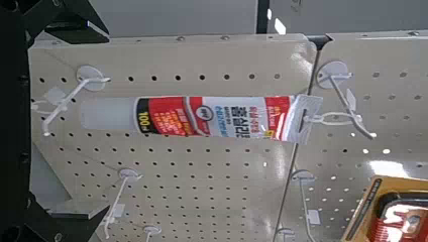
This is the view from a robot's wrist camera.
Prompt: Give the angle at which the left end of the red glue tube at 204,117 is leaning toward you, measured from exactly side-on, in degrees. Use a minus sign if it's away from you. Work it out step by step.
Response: Ends: left 81,113; right 320,121
Axis, right to left (right, down, forward): x=-1.00, y=-0.03, z=0.03
Result: -6

